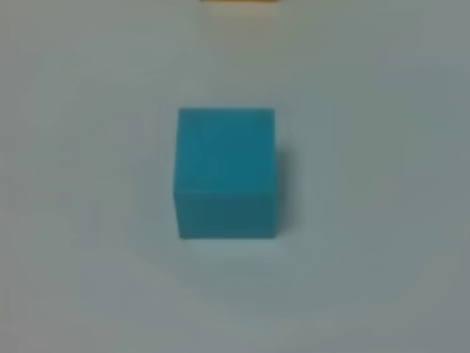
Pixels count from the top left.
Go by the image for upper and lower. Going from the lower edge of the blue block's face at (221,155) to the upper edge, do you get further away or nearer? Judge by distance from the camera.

further away

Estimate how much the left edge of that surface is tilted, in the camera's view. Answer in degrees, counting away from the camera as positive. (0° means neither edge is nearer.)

-1

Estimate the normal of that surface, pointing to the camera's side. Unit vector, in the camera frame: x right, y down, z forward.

(0.02, -0.48, -0.88)

